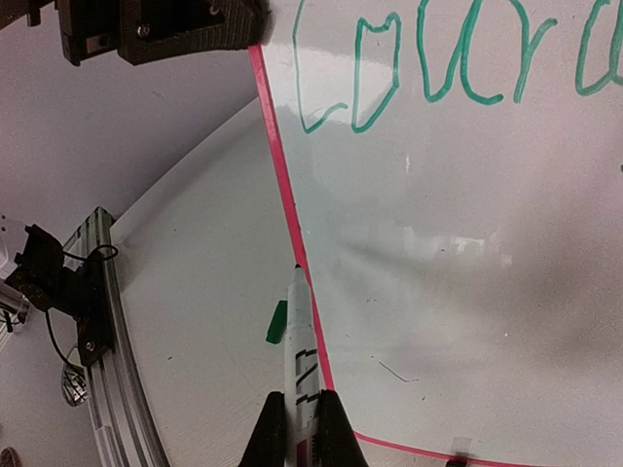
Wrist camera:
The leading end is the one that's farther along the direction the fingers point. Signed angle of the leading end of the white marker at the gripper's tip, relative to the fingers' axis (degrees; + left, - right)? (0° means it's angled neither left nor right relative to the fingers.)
1
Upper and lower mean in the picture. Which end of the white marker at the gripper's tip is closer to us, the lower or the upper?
Lower
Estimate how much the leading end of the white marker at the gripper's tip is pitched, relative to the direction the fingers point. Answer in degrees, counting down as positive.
-6
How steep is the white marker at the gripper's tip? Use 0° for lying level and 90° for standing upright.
21°
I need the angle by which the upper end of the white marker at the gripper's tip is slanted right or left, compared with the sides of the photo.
Left by 1°
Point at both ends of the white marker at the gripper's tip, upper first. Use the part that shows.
<299, 266> and <303, 466>
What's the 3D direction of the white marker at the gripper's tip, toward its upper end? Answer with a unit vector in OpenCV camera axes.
x=-0.04, y=-0.54, z=0.84
